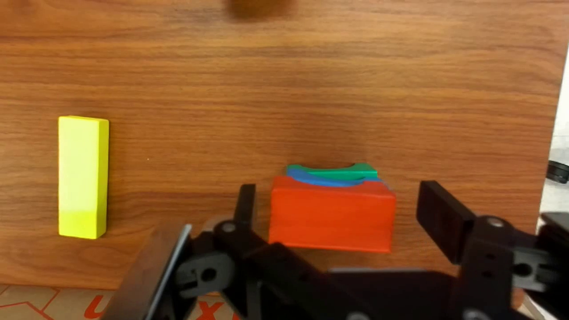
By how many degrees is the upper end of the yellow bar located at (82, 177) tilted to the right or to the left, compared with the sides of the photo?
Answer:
To the left by 1 degree
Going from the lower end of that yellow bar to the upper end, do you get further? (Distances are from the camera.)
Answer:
No
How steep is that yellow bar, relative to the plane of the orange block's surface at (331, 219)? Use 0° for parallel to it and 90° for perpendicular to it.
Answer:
3 degrees
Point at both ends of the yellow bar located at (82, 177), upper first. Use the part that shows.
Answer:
(81, 116) and (83, 240)
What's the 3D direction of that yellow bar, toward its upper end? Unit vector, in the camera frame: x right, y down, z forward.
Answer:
x=0.11, y=-0.98, z=-0.19
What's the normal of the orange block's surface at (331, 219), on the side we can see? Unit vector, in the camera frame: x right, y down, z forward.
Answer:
x=-0.04, y=0.13, z=-0.99
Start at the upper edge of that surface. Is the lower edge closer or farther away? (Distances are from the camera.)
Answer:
Farther away
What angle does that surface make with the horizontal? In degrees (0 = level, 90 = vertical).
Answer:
3 degrees
